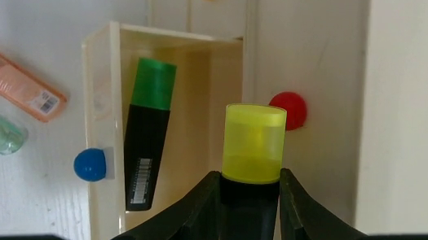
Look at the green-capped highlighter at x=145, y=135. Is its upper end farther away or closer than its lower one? Closer
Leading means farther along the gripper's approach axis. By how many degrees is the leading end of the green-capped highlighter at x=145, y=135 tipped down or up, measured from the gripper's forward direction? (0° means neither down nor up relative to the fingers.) 49° up
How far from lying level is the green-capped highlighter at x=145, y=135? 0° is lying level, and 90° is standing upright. 7°
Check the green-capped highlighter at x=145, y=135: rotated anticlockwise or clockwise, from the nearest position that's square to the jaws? Clockwise
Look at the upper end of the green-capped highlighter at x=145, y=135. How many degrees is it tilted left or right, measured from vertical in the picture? 9° right
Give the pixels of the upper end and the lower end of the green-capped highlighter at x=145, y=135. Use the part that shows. x=157, y=60 and x=134, y=211
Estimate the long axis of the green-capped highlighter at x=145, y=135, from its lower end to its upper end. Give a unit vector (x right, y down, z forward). [0.18, -0.97, -0.14]
